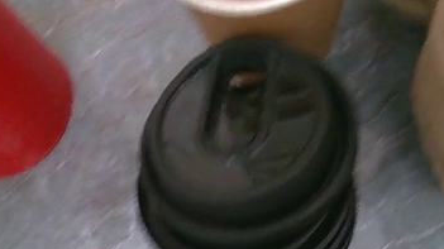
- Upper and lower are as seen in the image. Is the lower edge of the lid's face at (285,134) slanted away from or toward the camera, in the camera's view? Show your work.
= Normal (right, down, forward): [-0.20, -0.47, -0.86]
Result: Toward.
